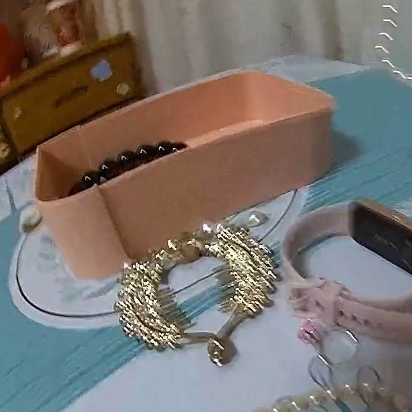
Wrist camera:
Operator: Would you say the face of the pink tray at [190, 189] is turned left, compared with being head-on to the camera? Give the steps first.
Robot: Normal (right, down, forward): x=0.37, y=0.43, z=-0.82
Result: no
